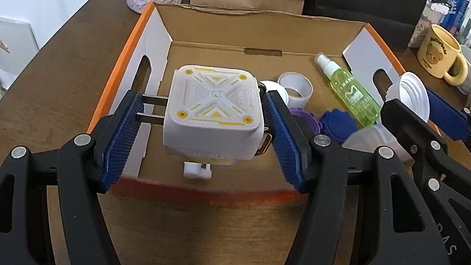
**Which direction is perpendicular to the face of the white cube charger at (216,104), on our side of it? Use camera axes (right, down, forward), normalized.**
x=0.19, y=-0.49, z=-0.85

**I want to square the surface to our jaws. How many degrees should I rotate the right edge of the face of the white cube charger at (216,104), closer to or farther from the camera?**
turn it closer to the camera by 4°

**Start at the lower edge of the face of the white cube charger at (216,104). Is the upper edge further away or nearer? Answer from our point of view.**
further away

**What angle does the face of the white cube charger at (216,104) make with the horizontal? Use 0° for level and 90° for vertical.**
2°

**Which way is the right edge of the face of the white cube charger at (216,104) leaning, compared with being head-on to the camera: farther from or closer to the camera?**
farther

